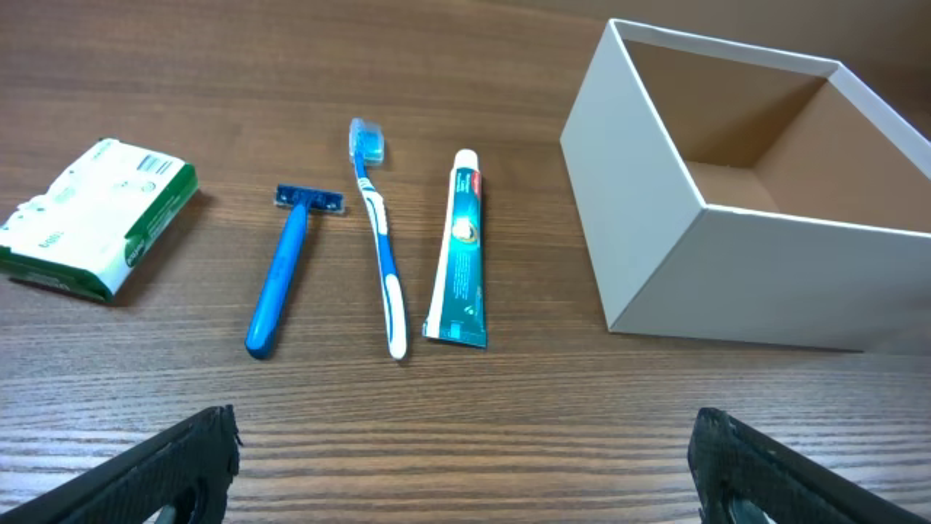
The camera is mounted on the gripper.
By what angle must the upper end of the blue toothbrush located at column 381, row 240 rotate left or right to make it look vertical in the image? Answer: Turn it right by 11°.
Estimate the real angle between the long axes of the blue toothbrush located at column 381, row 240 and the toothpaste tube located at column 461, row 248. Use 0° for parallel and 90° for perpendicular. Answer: 18°.
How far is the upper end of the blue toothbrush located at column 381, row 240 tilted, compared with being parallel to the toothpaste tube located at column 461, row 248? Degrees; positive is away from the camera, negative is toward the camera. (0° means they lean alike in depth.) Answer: 8
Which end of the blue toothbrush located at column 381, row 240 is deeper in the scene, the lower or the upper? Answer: The upper end.
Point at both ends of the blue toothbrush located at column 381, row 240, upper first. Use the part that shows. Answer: column 357, row 118 and column 404, row 359
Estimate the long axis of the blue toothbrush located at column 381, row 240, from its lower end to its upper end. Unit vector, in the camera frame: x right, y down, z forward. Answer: [-0.25, -0.76, 0.59]
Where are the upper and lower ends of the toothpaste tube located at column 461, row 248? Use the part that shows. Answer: column 468, row 150 and column 454, row 345
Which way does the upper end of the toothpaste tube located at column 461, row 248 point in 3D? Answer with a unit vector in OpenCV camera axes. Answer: [0.05, -0.84, 0.53]
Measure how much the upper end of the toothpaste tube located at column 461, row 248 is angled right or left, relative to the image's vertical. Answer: Right by 4°.
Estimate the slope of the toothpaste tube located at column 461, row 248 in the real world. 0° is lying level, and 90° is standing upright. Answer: 8°.
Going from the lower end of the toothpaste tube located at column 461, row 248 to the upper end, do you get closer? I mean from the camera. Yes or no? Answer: No.
